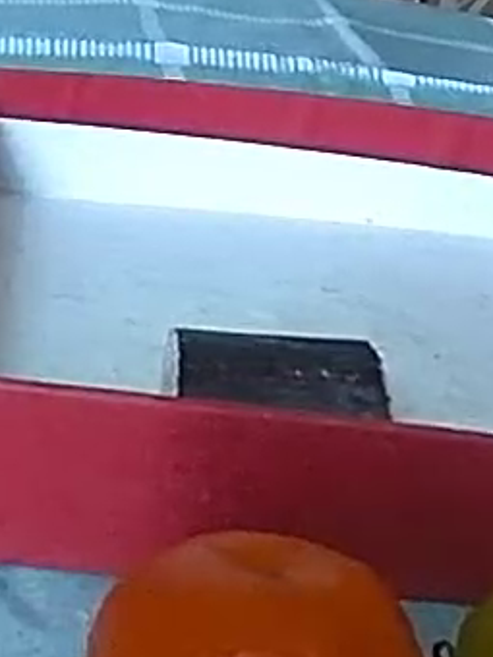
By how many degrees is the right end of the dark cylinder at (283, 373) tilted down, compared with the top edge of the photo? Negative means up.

4

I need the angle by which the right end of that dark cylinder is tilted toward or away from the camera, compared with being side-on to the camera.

7 deg away

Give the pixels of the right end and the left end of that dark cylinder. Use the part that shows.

(394, 382) and (171, 365)

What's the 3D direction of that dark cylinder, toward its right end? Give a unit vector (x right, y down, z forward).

[0.99, 0.07, 0.10]

